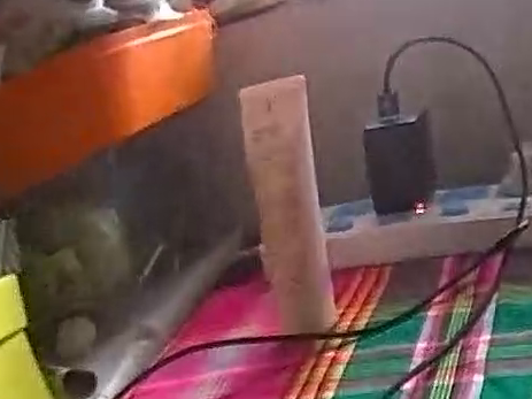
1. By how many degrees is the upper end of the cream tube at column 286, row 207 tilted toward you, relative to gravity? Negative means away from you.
-6
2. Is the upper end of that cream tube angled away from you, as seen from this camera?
No.
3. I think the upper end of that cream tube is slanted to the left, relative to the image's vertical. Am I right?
Yes.
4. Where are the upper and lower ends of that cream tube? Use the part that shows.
column 267, row 81 and column 315, row 333
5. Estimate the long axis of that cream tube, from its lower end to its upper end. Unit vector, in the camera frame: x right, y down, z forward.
(-0.25, -0.96, -0.13)
